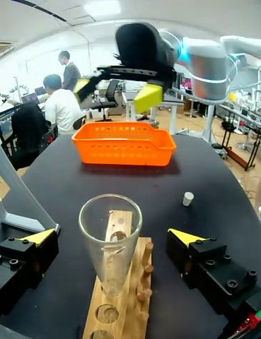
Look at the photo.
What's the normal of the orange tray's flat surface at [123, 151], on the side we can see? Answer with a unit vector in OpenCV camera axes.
[-0.06, 0.69, -0.72]
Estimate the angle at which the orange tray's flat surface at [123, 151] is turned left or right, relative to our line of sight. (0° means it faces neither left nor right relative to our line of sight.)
6 degrees left
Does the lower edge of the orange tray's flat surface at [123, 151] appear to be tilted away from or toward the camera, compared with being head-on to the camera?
away
